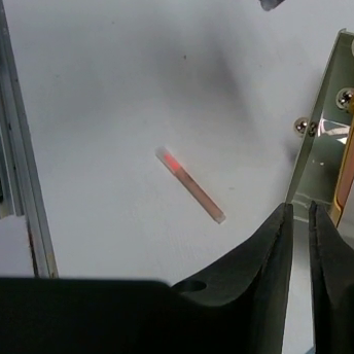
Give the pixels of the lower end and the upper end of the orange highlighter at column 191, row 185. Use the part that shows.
column 223, row 221 and column 158, row 148
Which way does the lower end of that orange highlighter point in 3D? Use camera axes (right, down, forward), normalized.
[0.56, 0.67, -0.49]
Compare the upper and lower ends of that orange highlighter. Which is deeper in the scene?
the upper end
